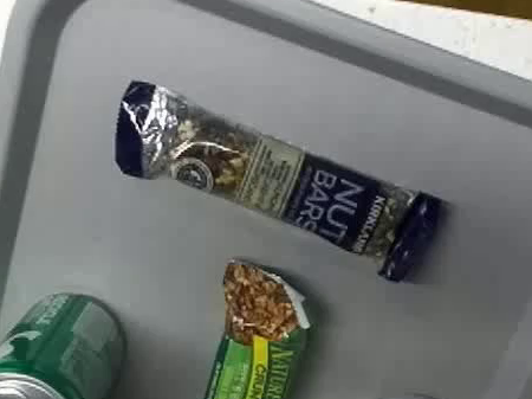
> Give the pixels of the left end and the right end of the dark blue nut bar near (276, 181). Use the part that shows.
(116, 115) and (430, 245)
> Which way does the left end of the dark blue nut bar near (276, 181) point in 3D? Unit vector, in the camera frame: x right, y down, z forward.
[-0.93, -0.37, 0.01]
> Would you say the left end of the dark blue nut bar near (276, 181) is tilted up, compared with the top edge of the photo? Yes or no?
Yes
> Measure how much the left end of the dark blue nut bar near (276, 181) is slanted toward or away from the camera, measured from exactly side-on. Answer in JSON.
{"direction": "away", "degrees": 1}
